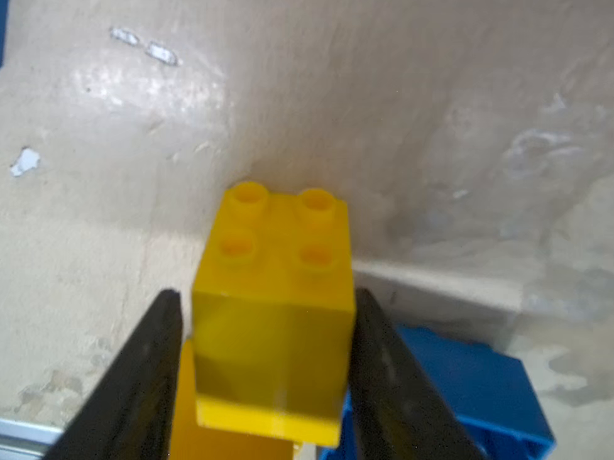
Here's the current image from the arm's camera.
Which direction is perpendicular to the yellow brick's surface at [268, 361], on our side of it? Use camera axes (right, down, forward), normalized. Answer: [0.00, 0.54, -0.84]
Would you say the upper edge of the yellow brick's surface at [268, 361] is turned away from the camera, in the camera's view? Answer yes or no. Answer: no
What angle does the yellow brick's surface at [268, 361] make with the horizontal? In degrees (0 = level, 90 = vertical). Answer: 8 deg
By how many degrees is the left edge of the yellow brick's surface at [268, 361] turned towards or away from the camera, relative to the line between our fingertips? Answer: away from the camera by 6 deg
